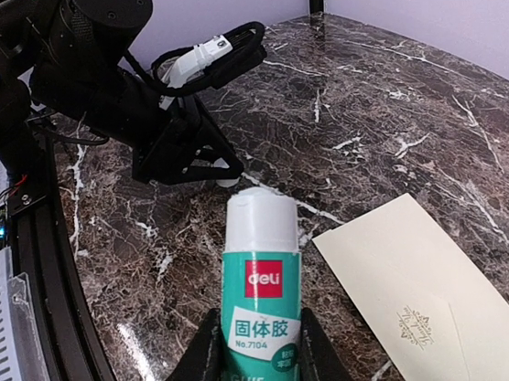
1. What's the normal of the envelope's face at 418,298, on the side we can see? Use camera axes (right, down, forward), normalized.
(-0.11, -0.68, -0.73)
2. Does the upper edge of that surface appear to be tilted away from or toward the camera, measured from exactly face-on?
away from the camera
